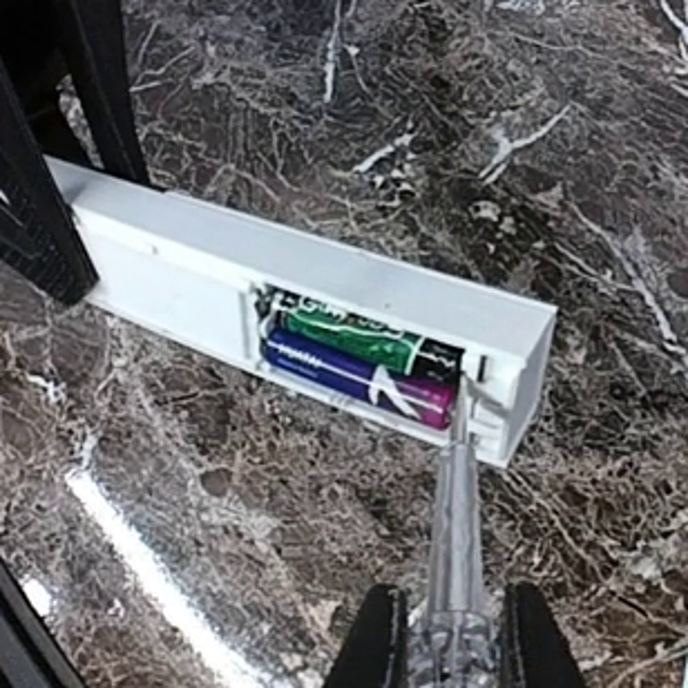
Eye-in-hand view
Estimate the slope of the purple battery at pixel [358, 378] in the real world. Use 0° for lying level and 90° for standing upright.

4 degrees

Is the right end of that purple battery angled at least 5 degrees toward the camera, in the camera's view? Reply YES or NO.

YES

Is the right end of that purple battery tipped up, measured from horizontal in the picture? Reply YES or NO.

NO

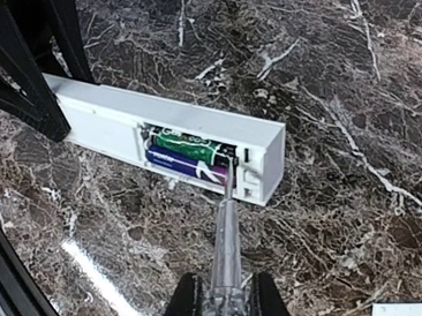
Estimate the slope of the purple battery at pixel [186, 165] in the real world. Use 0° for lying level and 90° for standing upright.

3 degrees

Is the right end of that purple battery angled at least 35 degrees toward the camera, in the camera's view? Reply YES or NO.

NO

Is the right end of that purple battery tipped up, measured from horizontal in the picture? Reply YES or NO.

NO

